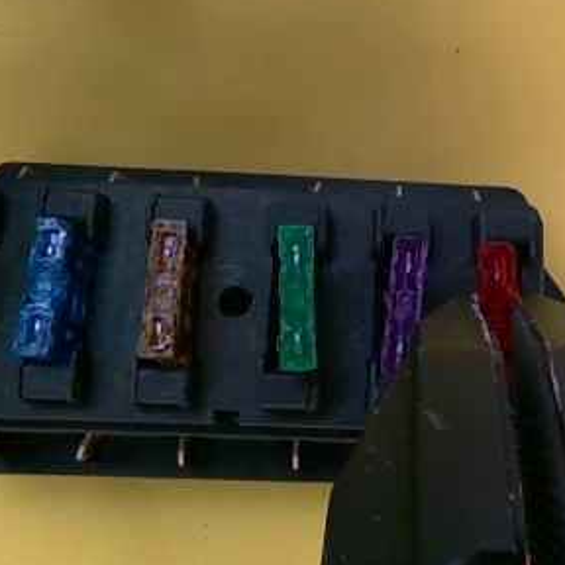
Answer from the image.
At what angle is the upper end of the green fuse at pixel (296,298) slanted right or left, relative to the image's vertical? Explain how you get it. Ends: upper (295,226); lower (298,370)
Result: 1 deg left
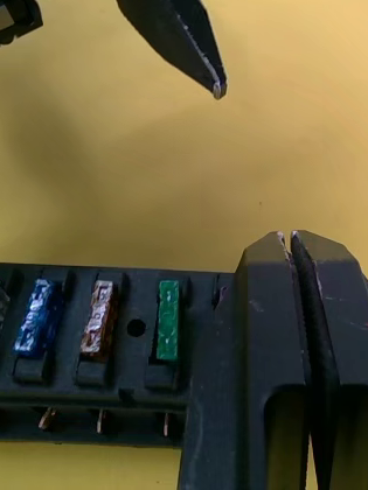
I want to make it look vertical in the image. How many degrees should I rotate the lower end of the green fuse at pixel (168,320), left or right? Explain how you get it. Ends: lower (166,361); upper (170,280)
Result: turn it 3 deg right
